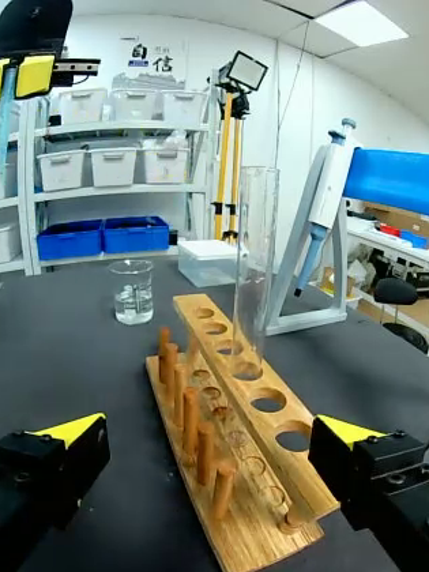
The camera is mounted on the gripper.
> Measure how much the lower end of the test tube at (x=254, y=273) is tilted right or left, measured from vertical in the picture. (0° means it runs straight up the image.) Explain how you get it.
Ends: lower (x=246, y=379); upper (x=258, y=167)
Result: left by 3 deg
